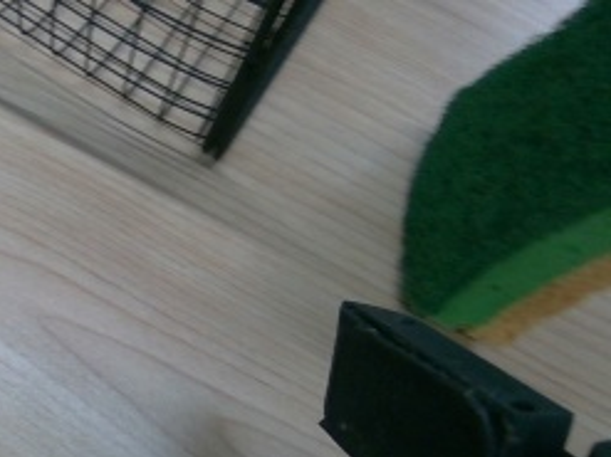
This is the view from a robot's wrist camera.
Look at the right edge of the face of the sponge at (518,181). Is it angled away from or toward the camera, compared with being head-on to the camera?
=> Toward
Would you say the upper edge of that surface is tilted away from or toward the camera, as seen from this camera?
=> Away
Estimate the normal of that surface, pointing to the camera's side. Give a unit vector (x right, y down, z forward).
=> (-0.86, -0.35, -0.36)
